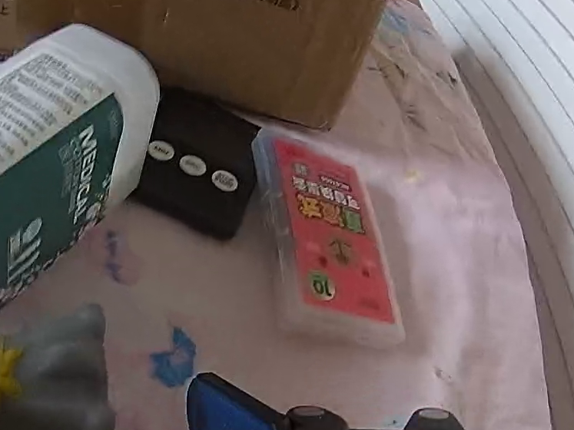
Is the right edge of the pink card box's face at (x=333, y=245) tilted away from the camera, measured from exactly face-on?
Yes.
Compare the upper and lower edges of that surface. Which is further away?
The upper edge.
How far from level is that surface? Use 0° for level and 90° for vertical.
9 degrees.
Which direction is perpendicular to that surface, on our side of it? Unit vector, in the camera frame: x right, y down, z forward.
[0.52, -0.59, -0.62]
